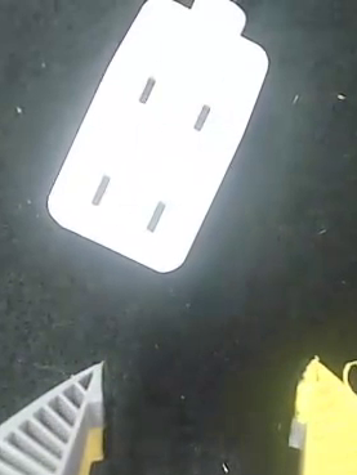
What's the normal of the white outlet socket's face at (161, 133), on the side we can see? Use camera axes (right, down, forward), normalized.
[0.07, -0.03, -1.00]

